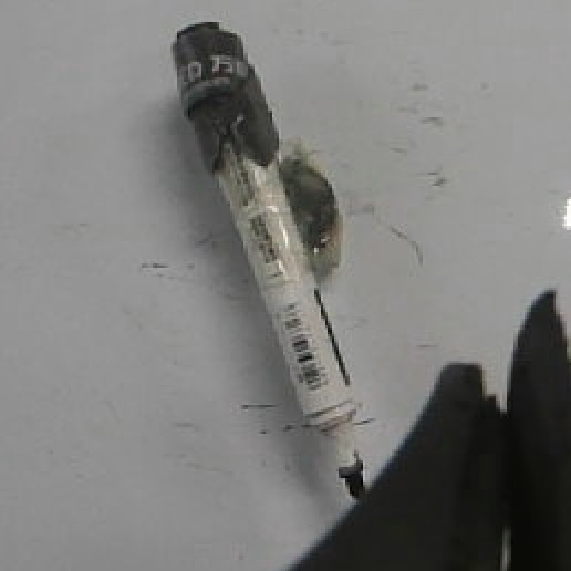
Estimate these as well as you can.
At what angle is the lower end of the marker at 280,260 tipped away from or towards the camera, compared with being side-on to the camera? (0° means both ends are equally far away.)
2 degrees towards
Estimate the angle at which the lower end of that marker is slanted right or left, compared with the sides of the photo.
19 degrees right
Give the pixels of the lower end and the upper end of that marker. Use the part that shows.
361,494 and 197,24
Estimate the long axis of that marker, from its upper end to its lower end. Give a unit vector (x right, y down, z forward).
x=0.33, y=0.94, z=-0.01
